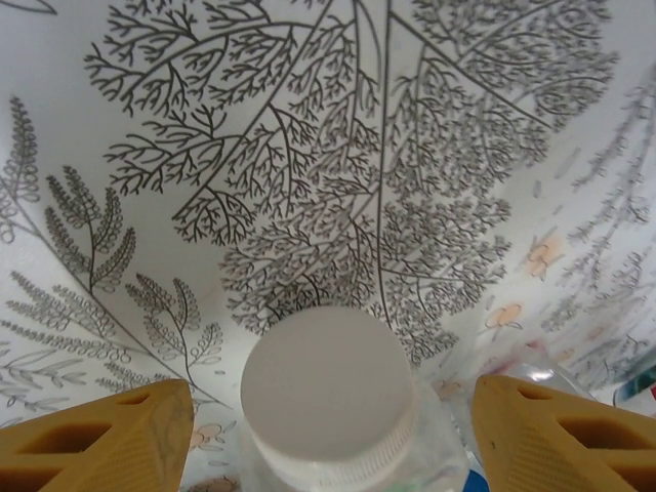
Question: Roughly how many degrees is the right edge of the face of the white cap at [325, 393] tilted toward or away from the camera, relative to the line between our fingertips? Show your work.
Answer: Normal (right, down, forward): x=-0.14, y=-0.68, z=-0.72
Line between the fingertips: x=1.00, y=-0.02, z=-0.01
Result: Toward by 7 degrees.

